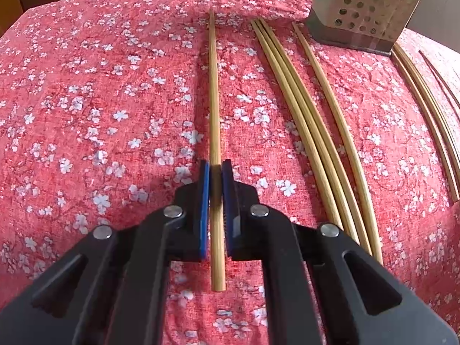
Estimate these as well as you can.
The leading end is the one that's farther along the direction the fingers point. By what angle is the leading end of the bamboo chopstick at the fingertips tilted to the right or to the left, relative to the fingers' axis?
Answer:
left by 1°
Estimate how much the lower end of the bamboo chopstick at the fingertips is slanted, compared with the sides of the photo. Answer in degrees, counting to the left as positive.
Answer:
-1
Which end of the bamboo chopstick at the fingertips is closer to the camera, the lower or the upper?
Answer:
lower
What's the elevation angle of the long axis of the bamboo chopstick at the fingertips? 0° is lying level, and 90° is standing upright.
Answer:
3°
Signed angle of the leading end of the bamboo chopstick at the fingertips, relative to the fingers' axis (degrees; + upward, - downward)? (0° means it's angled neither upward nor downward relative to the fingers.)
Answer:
34
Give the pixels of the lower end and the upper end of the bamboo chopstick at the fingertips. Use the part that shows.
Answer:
(218, 291) and (212, 9)
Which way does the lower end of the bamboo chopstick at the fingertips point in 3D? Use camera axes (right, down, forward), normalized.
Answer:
[0.05, 0.90, -0.43]
